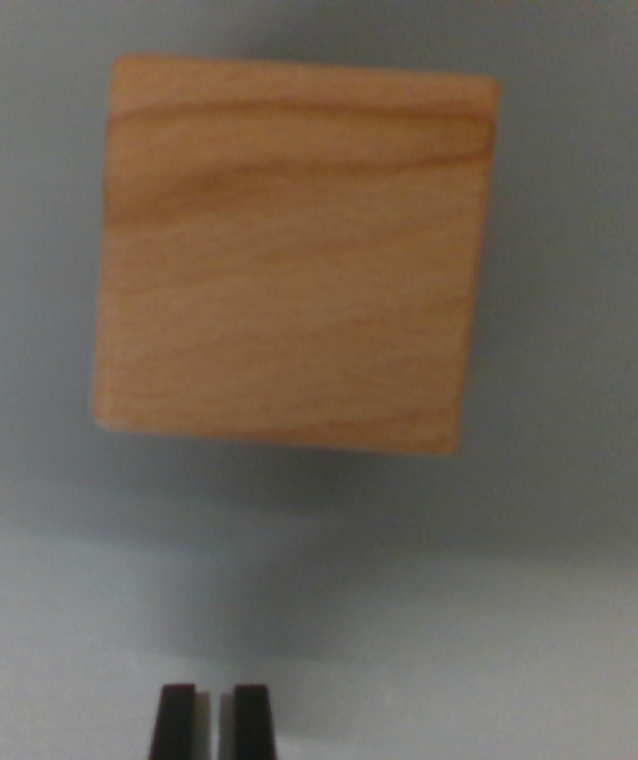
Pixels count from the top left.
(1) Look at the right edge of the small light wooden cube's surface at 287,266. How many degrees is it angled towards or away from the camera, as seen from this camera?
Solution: 0°.
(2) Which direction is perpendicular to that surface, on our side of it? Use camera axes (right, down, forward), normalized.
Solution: x=0.04, y=0.10, z=-0.99
